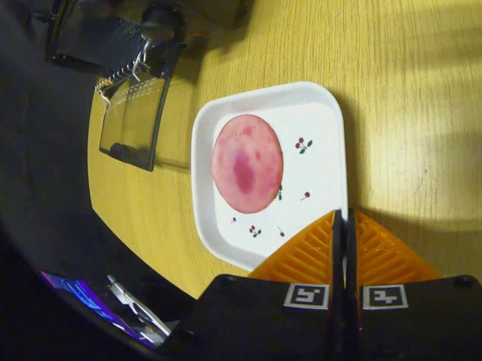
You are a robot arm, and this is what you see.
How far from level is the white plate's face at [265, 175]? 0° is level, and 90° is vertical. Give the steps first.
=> Normal (right, down, forward): (-0.70, 0.11, -0.71)
Up: (-0.73, 0.06, -0.68)
Result: 4 degrees.
